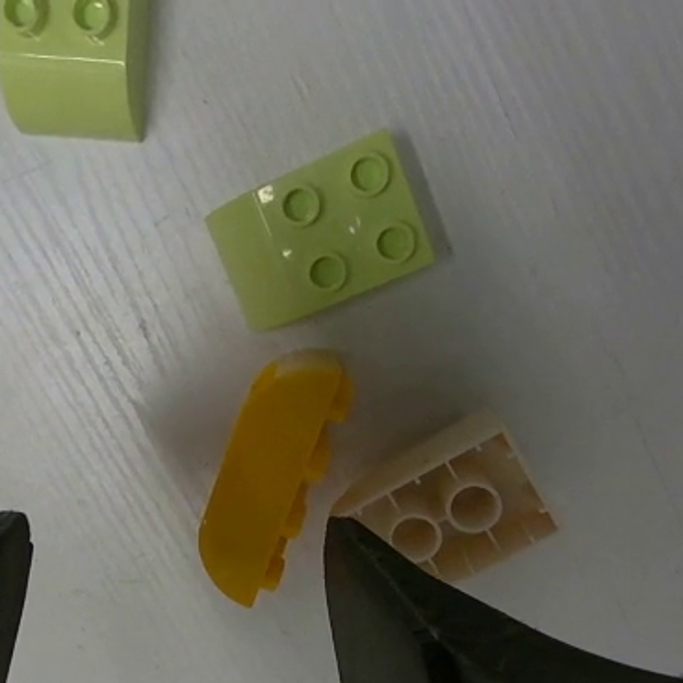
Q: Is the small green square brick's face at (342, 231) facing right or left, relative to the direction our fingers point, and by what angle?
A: left by 11°
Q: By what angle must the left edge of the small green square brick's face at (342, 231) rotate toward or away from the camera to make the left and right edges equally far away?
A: 0°
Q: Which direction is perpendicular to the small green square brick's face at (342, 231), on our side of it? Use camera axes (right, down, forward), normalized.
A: [0.01, 0.15, -0.99]
